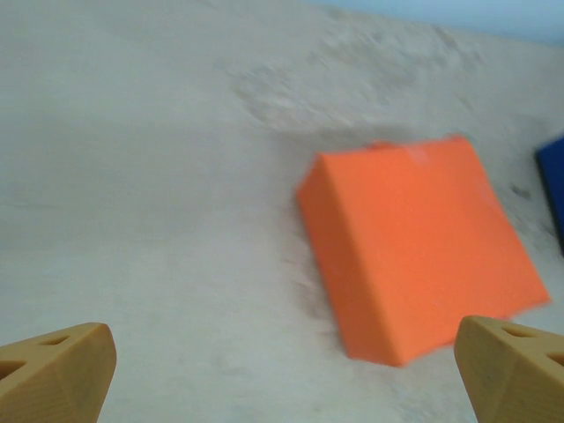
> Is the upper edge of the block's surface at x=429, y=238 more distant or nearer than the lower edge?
more distant
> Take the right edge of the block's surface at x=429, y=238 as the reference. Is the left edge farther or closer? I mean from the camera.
closer
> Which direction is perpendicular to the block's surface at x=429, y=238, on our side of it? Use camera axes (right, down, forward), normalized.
(0.27, -0.38, -0.89)
